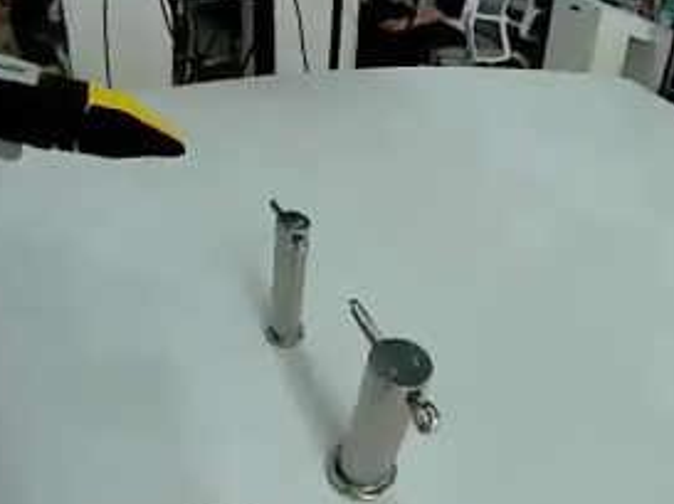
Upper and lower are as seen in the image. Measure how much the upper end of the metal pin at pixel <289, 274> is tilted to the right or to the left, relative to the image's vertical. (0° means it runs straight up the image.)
4° to the right

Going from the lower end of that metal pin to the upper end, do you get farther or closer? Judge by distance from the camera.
closer

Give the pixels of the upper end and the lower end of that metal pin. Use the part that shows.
<293, 202> and <283, 346>

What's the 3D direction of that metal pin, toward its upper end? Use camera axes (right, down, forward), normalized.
[0.11, -0.81, -0.57]

